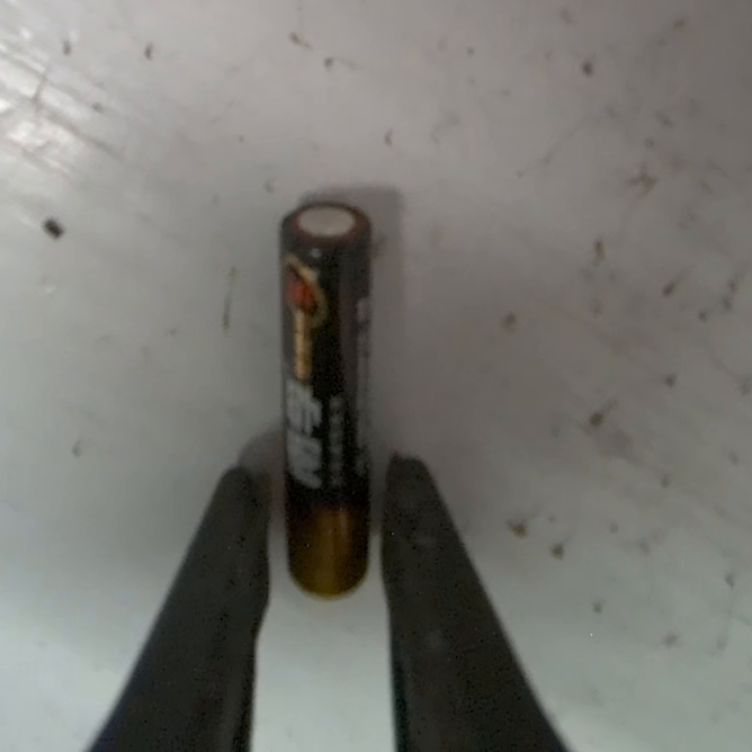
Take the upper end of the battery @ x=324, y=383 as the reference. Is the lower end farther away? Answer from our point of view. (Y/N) Y
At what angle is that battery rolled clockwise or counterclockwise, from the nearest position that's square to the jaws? 0 degrees
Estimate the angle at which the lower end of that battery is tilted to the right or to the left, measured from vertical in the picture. 1 degree to the right
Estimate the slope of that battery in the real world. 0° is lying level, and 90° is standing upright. 4 degrees
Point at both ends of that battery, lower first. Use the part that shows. x=326, y=596 and x=323, y=203
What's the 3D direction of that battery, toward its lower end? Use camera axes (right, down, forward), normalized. (-0.02, 0.78, 0.63)
